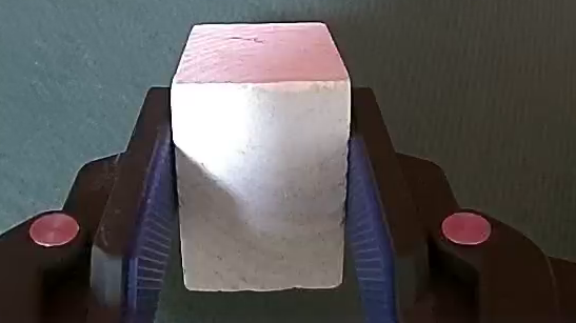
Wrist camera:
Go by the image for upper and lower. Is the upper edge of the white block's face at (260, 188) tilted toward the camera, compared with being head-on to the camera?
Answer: yes
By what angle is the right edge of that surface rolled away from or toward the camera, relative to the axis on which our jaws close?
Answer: 1 degree away
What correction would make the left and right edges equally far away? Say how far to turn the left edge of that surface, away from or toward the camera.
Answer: turn it 1 degree away from the camera
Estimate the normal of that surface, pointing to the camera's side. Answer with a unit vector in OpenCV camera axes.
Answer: [0.06, 0.50, -0.86]
